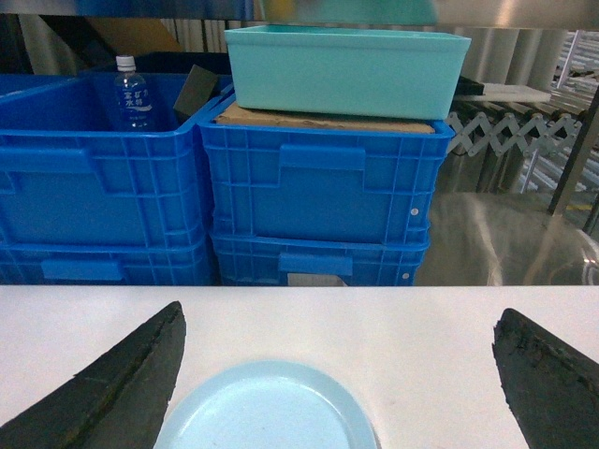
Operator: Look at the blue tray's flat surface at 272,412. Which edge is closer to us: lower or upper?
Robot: the lower edge
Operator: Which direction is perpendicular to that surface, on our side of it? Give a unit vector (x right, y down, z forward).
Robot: (0.02, -0.89, -0.46)
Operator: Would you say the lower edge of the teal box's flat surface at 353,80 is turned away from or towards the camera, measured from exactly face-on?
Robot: away from the camera
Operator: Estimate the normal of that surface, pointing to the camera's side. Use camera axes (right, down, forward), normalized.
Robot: (-0.15, 0.53, -0.84)
